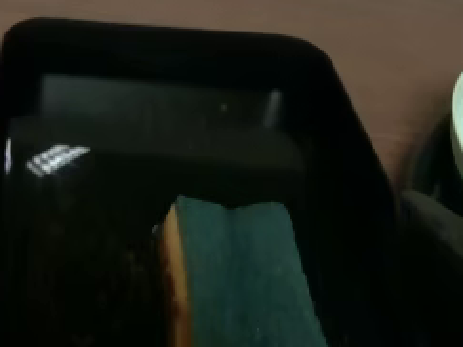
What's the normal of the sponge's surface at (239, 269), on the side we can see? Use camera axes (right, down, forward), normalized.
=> [0.21, -0.65, -0.73]
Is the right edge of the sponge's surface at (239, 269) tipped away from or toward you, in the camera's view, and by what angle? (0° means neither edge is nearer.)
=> Away by 15 deg
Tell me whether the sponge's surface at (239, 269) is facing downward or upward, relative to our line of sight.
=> Up
